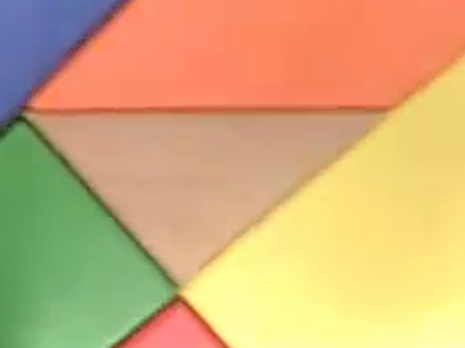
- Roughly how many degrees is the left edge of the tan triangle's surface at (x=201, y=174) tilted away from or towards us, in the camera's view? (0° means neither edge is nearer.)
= Towards us by 14 degrees.
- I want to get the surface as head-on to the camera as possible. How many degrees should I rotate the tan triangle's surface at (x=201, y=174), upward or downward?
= Turn it upward by 11 degrees.
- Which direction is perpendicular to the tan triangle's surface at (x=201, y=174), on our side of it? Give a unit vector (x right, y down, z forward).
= [0.27, 0.19, -0.94]
